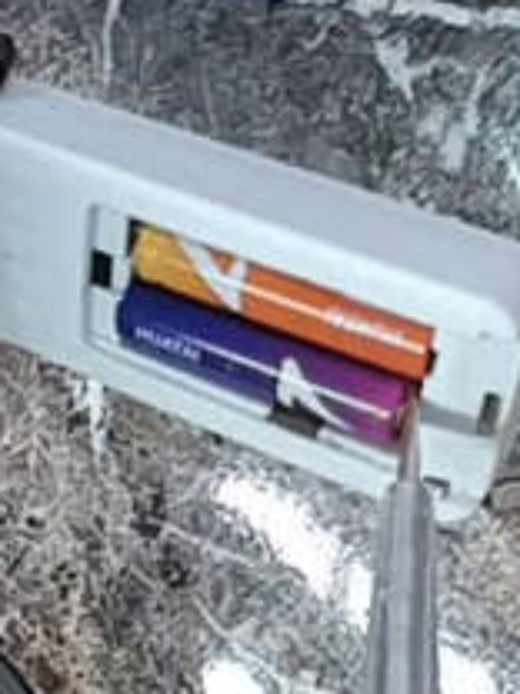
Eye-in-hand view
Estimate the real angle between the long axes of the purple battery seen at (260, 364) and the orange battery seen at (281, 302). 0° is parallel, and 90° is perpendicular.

1°

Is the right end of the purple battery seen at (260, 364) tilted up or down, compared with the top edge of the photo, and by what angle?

down by 22°

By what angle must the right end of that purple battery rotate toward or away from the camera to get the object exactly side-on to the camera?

turn it away from the camera by 21°

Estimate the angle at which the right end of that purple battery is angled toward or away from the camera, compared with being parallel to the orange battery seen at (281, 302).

toward the camera by 1°

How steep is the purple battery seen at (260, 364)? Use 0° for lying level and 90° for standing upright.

15°

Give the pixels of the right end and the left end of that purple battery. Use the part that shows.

(404, 420) and (118, 306)

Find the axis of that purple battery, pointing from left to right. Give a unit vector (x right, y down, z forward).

(0.87, 0.34, -0.35)

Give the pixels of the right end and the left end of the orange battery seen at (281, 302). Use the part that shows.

(431, 358) and (131, 246)

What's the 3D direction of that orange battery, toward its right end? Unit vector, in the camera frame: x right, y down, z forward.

(0.88, 0.34, -0.34)

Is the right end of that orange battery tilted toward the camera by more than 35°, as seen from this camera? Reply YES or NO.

NO

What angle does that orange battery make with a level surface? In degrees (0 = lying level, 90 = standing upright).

15°

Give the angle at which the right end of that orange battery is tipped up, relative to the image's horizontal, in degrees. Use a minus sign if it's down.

-20

